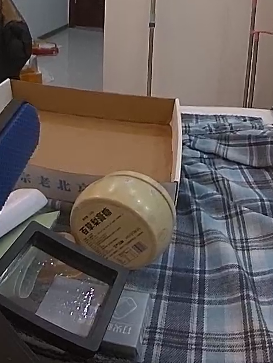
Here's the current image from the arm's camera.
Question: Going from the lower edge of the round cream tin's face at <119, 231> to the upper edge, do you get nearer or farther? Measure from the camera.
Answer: nearer

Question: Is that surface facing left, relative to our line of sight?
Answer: yes

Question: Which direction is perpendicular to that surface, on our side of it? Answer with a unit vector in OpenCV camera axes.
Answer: x=-0.35, y=0.41, z=-0.84

